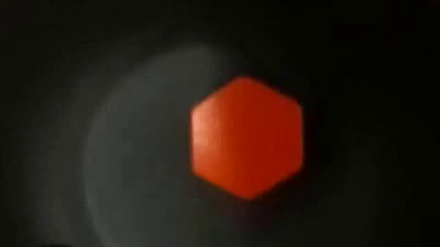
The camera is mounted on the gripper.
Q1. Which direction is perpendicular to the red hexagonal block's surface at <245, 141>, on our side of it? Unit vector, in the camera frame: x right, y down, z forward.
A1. (-0.10, 0.05, -0.99)

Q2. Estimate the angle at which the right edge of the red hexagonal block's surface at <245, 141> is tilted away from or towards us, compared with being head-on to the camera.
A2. 4° towards.

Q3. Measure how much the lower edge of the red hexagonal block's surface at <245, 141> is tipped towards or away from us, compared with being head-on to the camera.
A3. 4° away.

